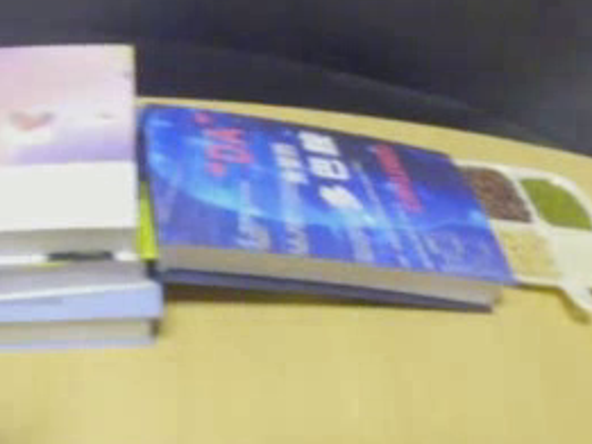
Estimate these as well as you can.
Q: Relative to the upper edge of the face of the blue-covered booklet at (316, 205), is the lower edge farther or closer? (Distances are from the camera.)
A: closer
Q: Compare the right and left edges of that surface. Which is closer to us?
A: the left edge
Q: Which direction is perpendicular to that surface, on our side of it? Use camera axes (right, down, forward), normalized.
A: [0.34, -0.73, -0.60]
